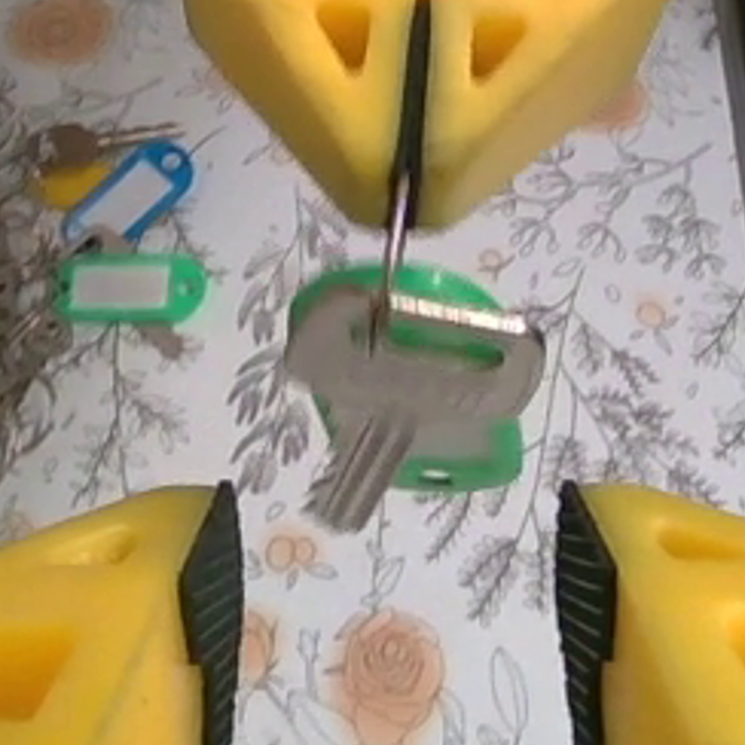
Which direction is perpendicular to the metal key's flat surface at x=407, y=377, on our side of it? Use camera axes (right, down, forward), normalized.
(-0.22, 0.69, -0.69)

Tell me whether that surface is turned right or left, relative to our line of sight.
left

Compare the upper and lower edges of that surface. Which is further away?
lower

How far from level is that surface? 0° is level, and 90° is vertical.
75°

